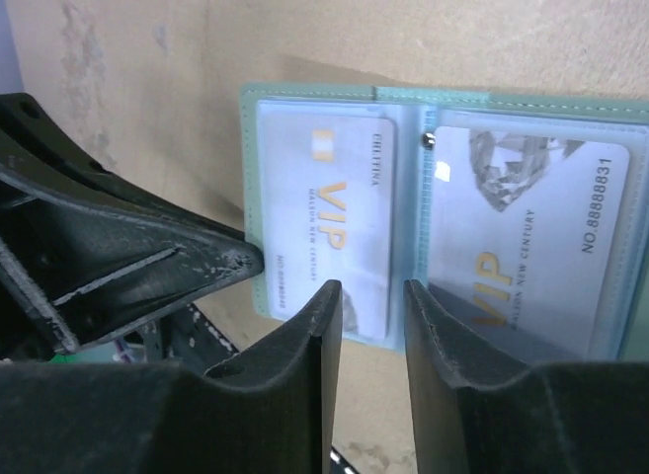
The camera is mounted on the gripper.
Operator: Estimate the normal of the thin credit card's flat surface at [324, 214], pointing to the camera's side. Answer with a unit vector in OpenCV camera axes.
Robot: (-0.56, 0.29, -0.77)
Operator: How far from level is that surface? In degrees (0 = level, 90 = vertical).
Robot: 13 degrees
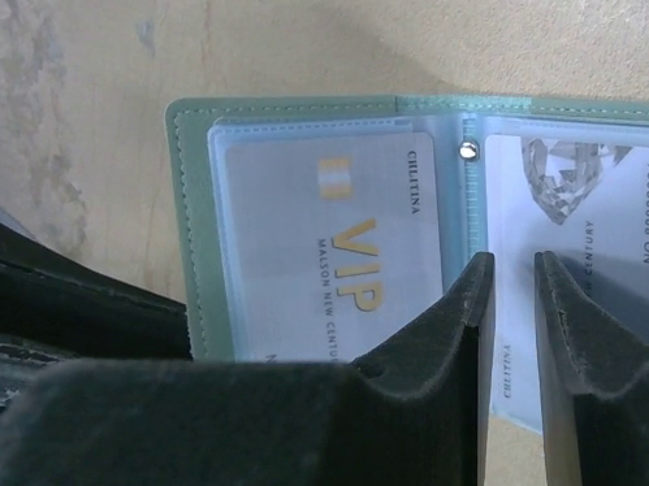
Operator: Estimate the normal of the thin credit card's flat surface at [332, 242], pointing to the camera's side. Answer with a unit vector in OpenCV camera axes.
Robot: (0.23, 0.23, -0.95)
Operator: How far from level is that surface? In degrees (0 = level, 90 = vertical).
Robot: 65 degrees
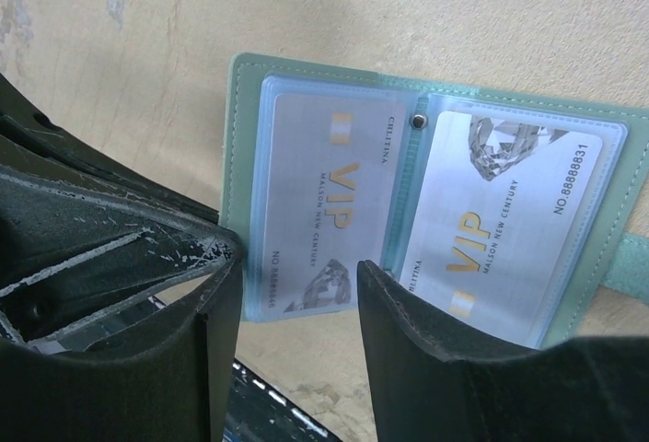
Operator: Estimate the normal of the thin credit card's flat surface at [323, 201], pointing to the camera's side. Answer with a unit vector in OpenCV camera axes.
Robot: (0.45, 0.36, -0.82)
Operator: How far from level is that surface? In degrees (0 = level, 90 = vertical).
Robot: 55 degrees
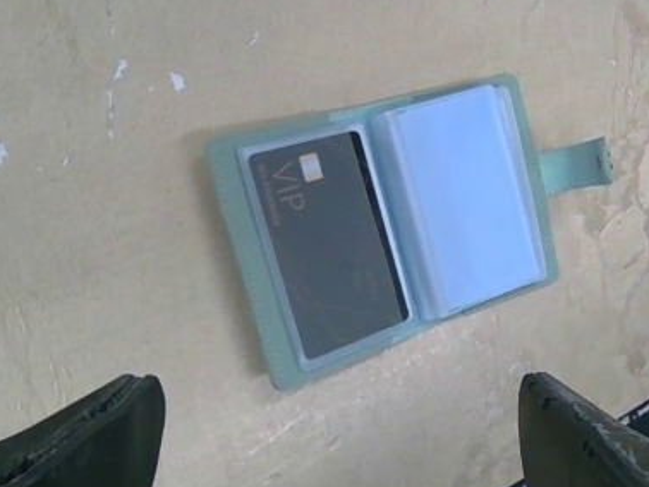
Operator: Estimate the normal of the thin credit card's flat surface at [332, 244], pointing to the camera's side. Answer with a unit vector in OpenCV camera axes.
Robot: (0.41, -0.06, -0.91)
